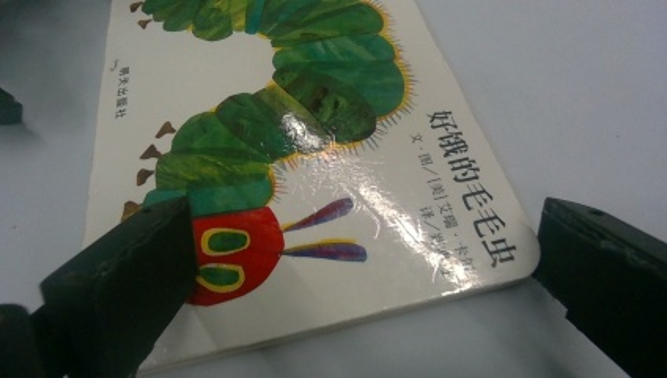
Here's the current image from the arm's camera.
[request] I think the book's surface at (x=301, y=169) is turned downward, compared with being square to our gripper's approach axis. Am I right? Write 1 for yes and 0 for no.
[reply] 0
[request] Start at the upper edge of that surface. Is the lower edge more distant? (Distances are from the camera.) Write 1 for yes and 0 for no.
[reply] 0
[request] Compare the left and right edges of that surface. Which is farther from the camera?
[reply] the left edge
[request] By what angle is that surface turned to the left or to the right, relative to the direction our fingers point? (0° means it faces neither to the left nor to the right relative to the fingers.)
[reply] to the left by 7°
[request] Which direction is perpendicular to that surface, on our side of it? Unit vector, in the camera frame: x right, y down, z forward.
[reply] x=-0.08, y=-0.41, z=-0.91
